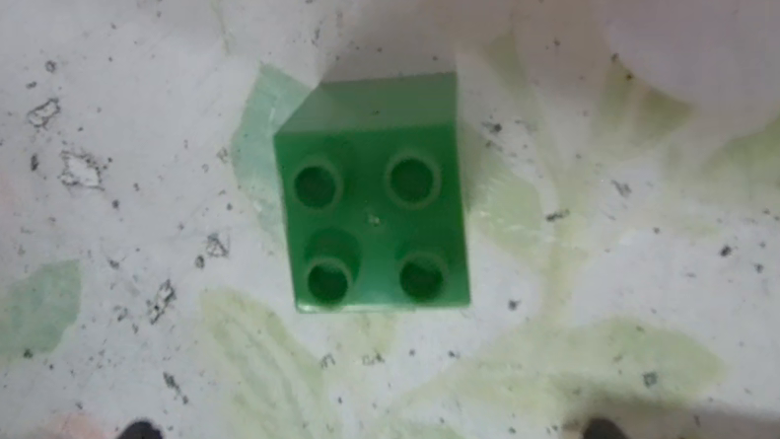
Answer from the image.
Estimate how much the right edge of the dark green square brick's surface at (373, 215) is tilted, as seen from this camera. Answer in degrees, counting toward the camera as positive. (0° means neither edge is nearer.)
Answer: 7
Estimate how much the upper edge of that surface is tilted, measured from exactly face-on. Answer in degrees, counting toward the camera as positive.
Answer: 23
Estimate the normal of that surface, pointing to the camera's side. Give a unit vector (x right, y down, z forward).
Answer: x=-0.09, y=0.40, z=-0.91
